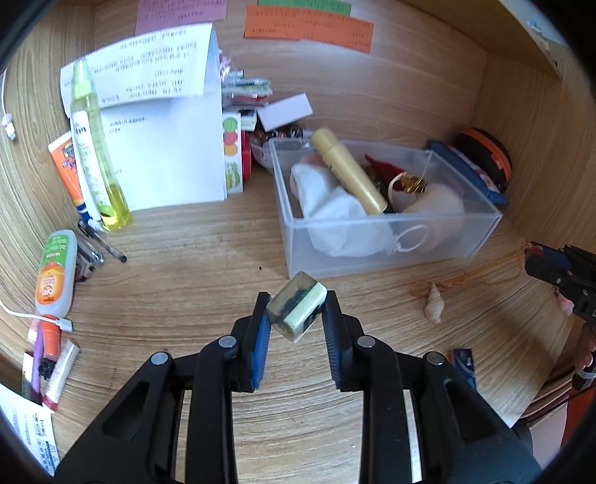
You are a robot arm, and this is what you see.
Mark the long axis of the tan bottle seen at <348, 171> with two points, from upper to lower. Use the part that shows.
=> <315, 131> and <380, 213>
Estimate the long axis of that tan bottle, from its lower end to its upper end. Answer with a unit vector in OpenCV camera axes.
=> [-0.60, -0.80, -0.02]
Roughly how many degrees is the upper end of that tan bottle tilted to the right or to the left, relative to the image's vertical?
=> 38° left
